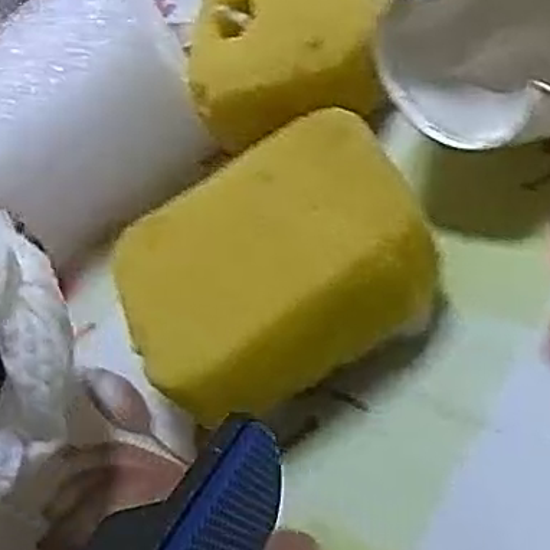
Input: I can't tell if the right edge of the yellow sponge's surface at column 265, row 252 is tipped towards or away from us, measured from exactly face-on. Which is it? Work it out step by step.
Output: Normal (right, down, forward): (-0.44, -0.51, -0.73)
Result: Towards us
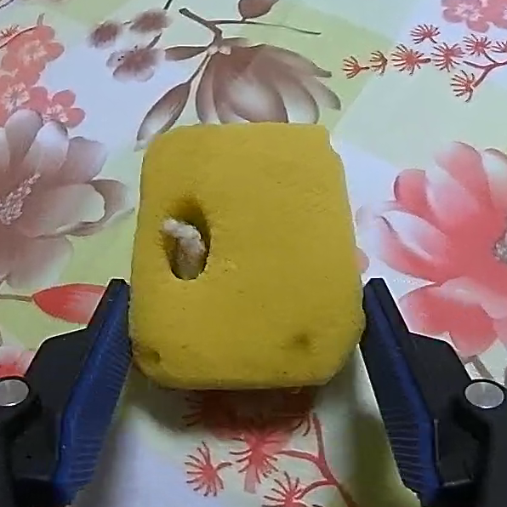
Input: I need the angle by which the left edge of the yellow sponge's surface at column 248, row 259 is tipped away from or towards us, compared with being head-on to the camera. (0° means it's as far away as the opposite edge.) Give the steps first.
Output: Normal (right, down, forward): (-0.02, -0.38, -0.92)
Result: 2° away from us
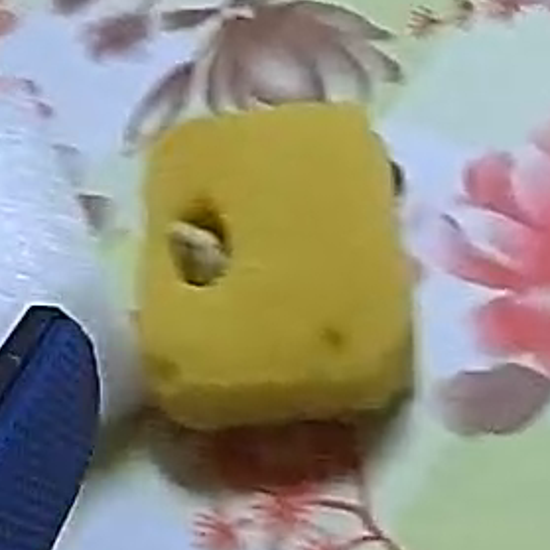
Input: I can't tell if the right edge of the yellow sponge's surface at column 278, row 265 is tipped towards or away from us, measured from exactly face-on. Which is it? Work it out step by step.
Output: Normal (right, down, forward): (-0.17, -0.50, -0.85)
Result: Towards us
